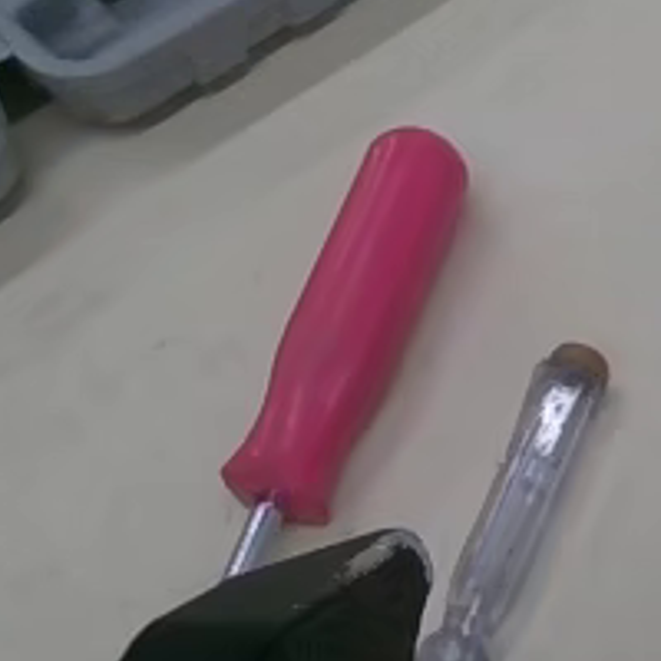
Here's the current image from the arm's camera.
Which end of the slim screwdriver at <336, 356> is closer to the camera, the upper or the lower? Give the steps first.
Ends: upper <432, 134>; lower <240, 581>
Axis, lower to upper (right, down, forward): x=0.37, y=-0.85, z=0.37
Result: The lower end
